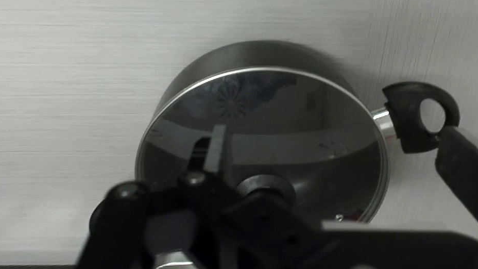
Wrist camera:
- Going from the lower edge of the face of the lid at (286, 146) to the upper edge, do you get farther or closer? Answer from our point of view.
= closer
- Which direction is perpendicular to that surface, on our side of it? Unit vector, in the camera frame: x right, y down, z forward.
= x=-0.04, y=0.50, z=-0.87
